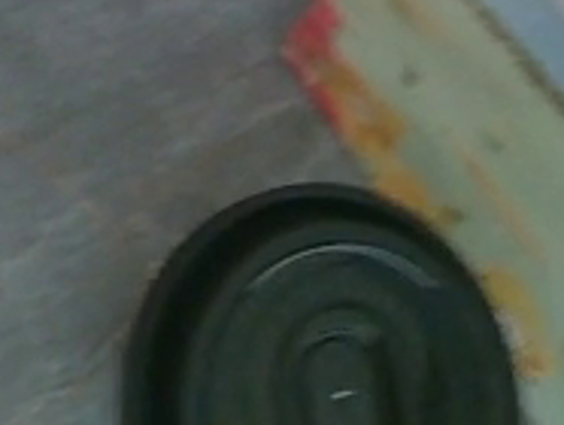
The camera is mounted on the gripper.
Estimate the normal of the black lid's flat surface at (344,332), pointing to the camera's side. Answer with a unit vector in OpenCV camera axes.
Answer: x=0.27, y=-0.13, z=-0.95
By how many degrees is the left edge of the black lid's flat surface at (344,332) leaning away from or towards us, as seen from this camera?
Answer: 18 deg towards us
